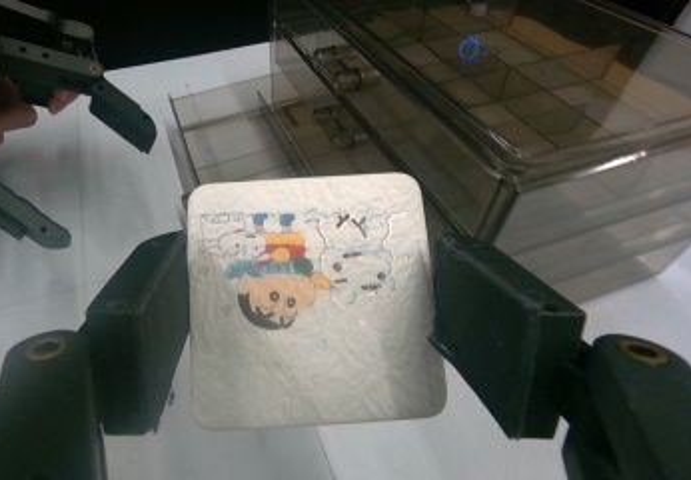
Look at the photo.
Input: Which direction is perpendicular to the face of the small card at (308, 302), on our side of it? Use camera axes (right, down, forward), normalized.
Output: [0.16, -0.18, -0.97]
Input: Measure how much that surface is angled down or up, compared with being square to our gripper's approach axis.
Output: 28 deg up
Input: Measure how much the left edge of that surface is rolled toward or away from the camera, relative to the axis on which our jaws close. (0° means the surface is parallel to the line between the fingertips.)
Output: 1 deg away
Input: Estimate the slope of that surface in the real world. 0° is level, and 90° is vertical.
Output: 31 deg
